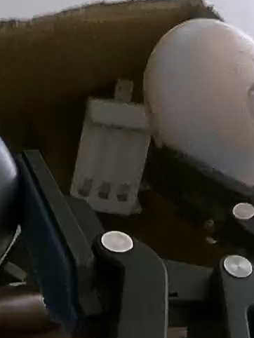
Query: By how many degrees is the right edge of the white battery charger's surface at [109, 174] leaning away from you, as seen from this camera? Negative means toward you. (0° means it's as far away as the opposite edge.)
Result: 8
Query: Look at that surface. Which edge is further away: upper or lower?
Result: lower
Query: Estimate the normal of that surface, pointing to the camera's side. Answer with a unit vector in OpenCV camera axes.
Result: [0.17, 0.23, -0.96]
